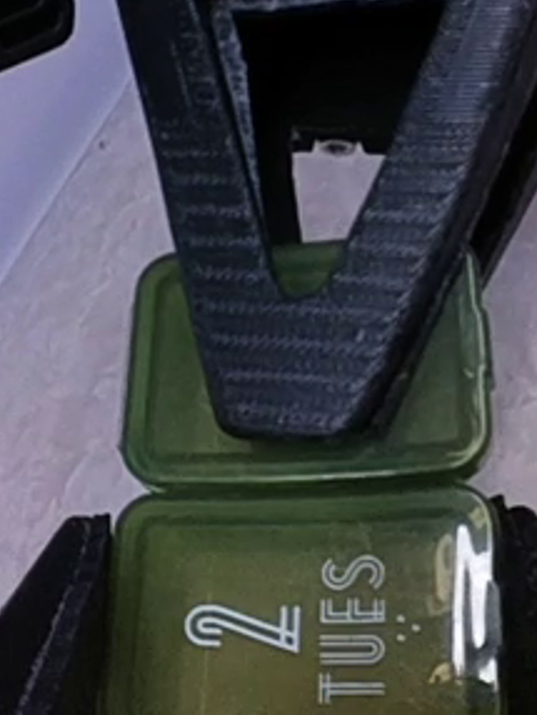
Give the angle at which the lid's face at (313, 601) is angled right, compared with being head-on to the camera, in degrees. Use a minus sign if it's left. -11
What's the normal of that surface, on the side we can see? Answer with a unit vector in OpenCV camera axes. (-0.23, -0.31, -0.92)
